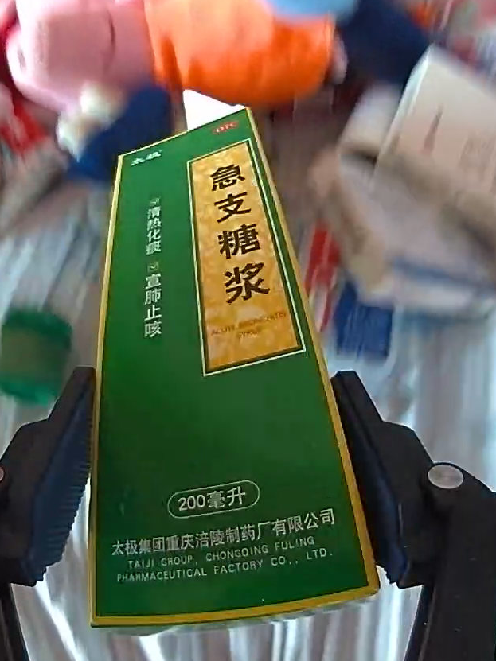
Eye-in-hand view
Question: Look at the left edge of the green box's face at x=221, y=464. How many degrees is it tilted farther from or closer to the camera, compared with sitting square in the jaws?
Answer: farther from the camera by 16 deg

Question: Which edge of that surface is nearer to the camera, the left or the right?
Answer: the right edge

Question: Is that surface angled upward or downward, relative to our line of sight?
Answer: upward

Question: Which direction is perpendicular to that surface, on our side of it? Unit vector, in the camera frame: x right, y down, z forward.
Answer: [-0.23, -0.56, -0.80]

